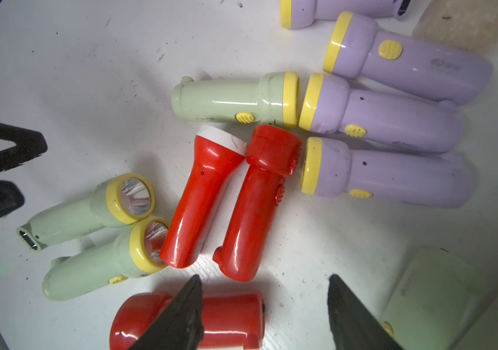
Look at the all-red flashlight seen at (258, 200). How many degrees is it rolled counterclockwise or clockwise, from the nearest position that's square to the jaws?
20 degrees clockwise
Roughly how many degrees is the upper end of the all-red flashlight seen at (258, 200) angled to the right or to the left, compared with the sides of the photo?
18 degrees to the right
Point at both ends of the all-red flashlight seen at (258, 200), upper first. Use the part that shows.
(280, 128) and (233, 279)
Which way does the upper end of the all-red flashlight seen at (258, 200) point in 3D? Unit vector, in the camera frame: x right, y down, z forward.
[0.32, -0.95, -0.05]
